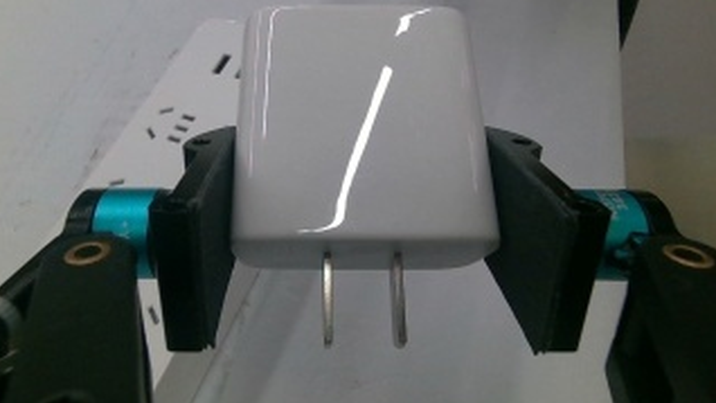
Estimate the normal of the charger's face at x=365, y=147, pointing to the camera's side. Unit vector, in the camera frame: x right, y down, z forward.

(0.08, -0.26, -0.96)

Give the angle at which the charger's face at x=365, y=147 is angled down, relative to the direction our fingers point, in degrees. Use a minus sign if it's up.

-37

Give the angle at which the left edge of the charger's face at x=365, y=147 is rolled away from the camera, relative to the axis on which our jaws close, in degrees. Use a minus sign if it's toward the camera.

0

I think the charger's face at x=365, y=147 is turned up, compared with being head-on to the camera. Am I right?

Yes.

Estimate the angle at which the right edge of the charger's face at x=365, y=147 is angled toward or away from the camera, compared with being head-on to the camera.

Away by 6 degrees.

